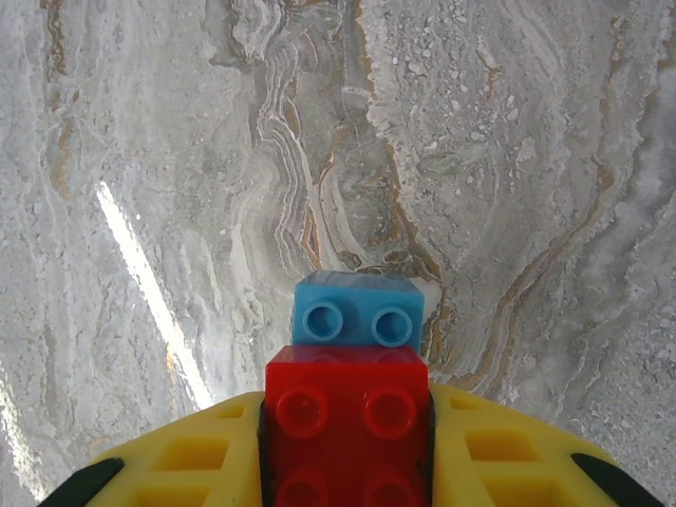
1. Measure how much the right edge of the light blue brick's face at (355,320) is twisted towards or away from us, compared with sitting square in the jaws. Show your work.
Normal (right, down, forward): (-0.05, -0.01, -1.00)
Line between the fingertips: (1.00, -0.02, -0.01)
Result: towards by 2°
